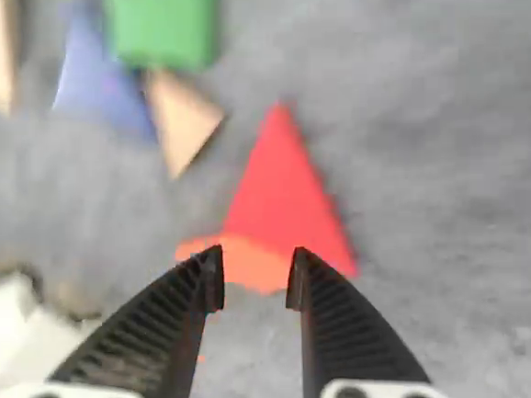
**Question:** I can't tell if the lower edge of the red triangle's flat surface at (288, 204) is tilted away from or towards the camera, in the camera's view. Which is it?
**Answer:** Away from the camera.

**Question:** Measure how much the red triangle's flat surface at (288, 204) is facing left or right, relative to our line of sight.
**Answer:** 3° left.

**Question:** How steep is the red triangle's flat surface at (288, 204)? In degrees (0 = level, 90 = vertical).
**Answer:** 1°.

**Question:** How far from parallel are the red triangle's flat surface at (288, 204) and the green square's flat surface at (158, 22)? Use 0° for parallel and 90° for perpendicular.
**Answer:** 3°.

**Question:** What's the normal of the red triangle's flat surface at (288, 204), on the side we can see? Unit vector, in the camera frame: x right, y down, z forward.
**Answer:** (-0.09, 0.50, -0.86)

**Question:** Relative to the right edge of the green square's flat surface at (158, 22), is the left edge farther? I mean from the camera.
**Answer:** Yes.

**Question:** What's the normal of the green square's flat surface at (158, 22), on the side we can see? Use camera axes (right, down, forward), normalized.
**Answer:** (-0.14, 0.47, -0.87)

